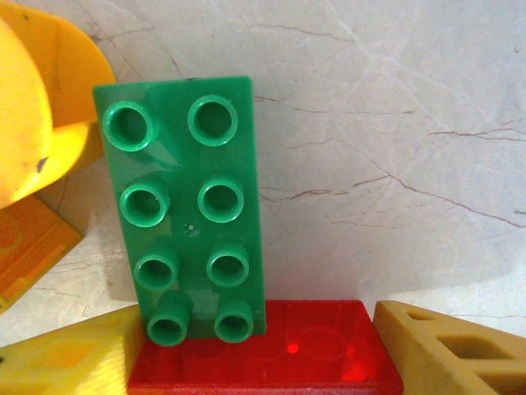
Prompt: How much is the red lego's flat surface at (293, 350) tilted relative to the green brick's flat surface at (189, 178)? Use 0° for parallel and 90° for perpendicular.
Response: 87 degrees

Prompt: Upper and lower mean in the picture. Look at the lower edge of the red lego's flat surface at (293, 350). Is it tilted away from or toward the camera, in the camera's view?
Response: Toward the camera

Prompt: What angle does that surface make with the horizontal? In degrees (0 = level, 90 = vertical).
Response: 87 degrees

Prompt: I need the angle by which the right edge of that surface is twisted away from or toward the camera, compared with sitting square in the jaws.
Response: Away from the camera by 3 degrees

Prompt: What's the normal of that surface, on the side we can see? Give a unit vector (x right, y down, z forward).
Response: [0.04, -0.96, -0.29]

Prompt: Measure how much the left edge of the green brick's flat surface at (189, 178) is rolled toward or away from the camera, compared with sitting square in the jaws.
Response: Toward the camera by 4 degrees

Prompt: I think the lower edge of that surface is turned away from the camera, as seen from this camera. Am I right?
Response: Yes

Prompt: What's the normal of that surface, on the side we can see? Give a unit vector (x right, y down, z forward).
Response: [0.07, 0.34, -0.94]

